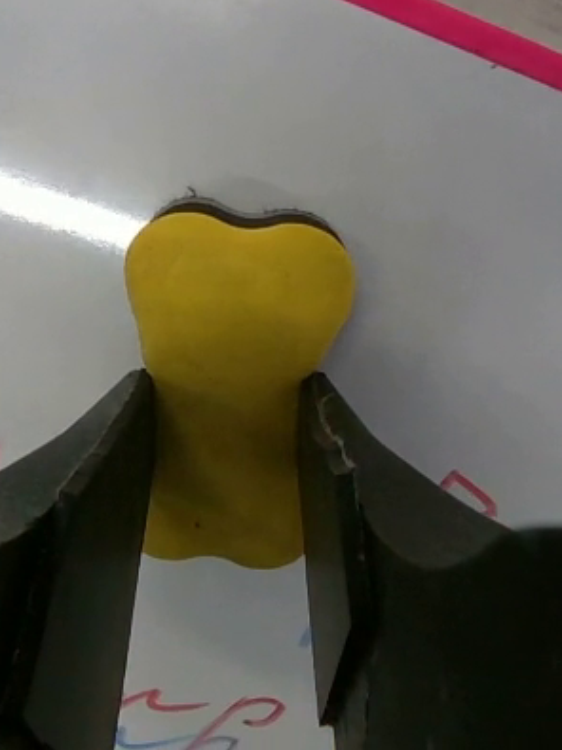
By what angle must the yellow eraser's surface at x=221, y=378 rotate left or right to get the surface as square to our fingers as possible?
turn it 1° left
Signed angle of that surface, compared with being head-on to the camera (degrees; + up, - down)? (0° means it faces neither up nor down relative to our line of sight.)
-26
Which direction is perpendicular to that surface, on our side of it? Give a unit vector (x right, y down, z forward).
(0.03, 0.43, -0.90)
